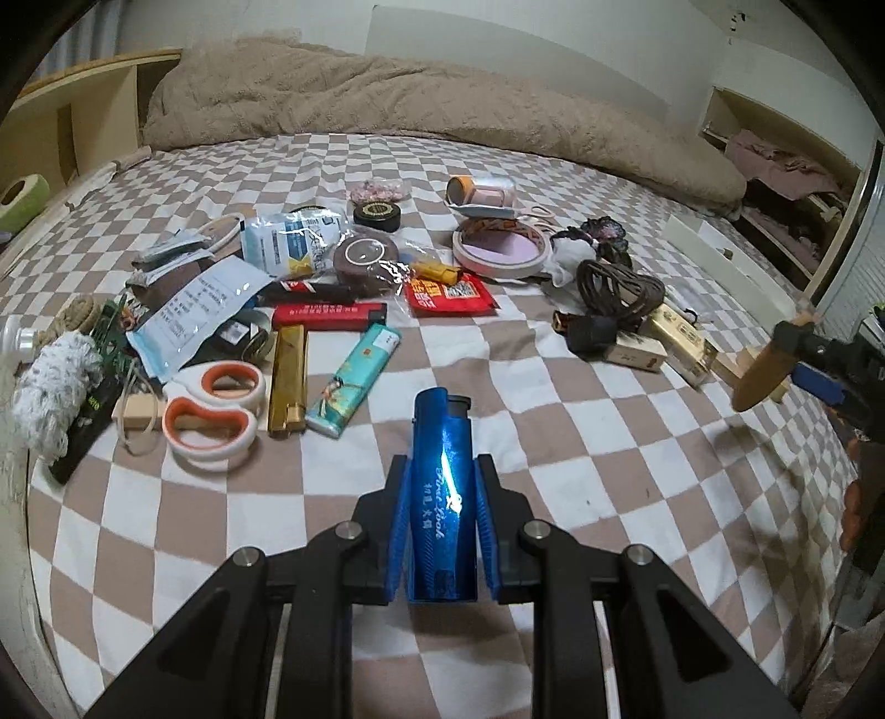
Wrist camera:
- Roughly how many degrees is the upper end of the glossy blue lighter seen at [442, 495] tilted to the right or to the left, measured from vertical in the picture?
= 0 deg
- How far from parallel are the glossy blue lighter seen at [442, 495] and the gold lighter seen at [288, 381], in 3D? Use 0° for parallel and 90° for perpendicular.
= 15 deg
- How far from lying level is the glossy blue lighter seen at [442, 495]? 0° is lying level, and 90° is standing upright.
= 6 deg
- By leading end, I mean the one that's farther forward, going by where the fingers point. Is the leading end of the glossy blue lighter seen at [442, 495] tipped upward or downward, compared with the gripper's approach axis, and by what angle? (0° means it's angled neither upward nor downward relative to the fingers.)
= 40 deg up
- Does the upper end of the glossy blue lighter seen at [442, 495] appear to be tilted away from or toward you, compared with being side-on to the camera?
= away
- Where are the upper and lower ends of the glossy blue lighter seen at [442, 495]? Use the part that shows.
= [442, 387] and [441, 602]
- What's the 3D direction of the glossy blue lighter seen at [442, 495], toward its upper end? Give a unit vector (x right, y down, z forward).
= [0.00, -0.79, 0.61]
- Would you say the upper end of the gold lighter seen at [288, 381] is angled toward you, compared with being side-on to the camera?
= no
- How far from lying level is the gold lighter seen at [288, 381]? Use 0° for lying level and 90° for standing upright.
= 2 deg
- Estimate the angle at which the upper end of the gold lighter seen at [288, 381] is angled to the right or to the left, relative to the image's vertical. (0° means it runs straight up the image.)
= 5 deg right
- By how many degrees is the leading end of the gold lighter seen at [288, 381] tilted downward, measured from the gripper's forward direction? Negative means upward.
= -34
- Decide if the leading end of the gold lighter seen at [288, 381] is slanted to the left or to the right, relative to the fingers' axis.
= left
